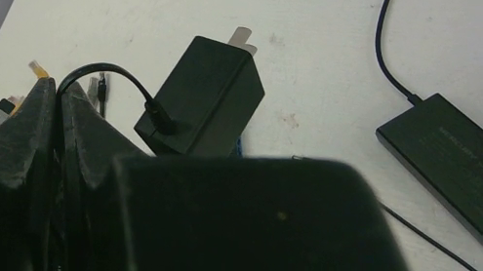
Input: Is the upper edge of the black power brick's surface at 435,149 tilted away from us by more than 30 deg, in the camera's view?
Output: No
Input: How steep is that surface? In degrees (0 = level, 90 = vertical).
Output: 1 deg
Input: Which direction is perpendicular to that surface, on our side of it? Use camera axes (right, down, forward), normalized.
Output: x=-0.25, y=-0.27, z=-0.93
